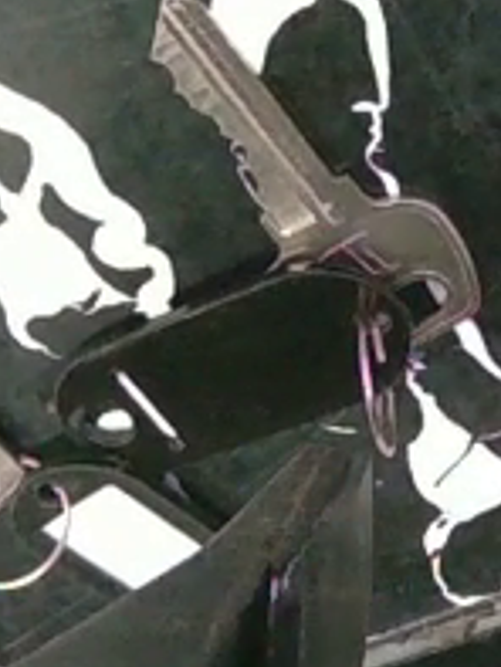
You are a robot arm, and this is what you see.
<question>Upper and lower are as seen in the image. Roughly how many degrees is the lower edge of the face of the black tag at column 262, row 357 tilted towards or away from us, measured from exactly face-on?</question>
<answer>38° away.</answer>
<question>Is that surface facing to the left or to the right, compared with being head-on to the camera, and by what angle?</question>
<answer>3° left.</answer>
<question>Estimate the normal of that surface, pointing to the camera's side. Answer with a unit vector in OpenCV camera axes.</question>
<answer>(-0.05, 0.60, -0.80)</answer>
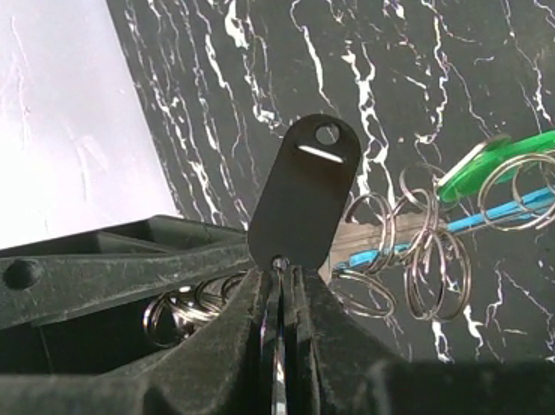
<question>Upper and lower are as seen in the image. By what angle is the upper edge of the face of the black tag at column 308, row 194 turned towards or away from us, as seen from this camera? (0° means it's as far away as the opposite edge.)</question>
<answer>7° away.</answer>
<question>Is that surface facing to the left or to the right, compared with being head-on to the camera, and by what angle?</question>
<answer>1° left.</answer>
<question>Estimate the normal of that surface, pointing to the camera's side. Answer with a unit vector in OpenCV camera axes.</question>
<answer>(-0.06, -0.10, -0.99)</answer>
